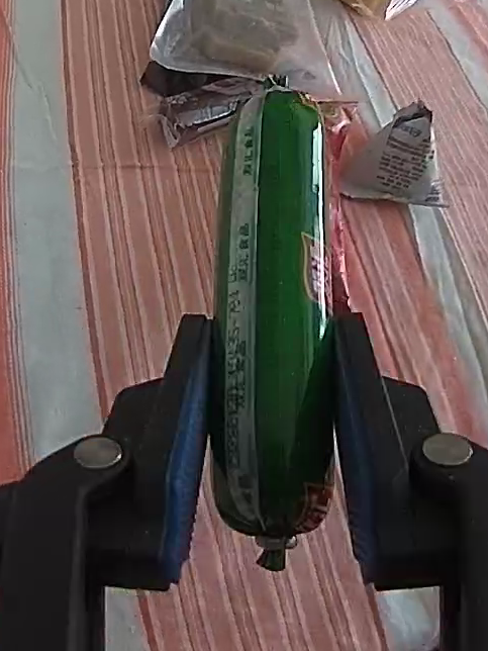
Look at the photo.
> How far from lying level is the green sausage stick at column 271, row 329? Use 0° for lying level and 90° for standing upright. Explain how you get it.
Ends: upper column 275, row 87; lower column 265, row 569
Axis, lower to upper (right, down, forward): [0.04, -0.91, 0.41]
Up: [0.34, -0.38, -0.86]
Result: 1 degree
